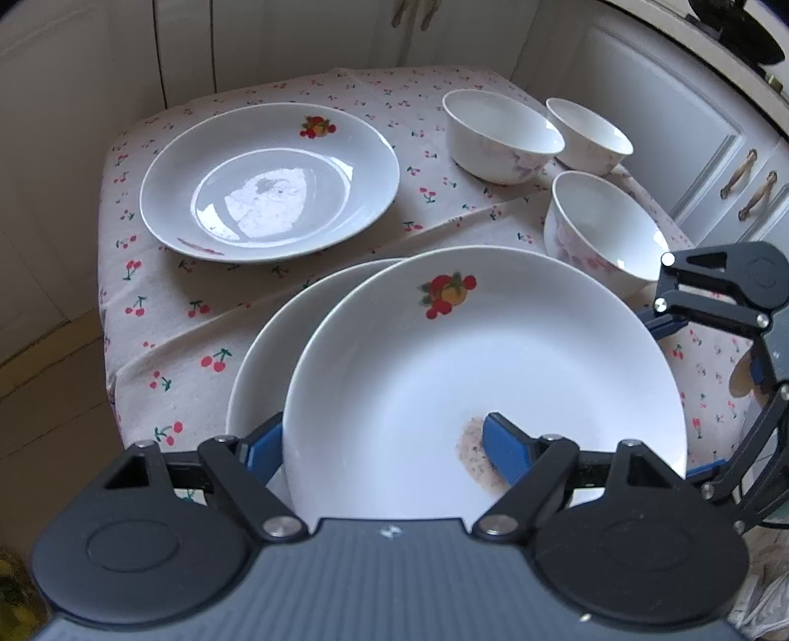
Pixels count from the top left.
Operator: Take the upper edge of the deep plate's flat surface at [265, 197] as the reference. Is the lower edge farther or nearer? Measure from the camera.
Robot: Nearer.
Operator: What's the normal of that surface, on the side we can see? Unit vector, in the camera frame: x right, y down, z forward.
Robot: [0.19, -0.49, -0.85]
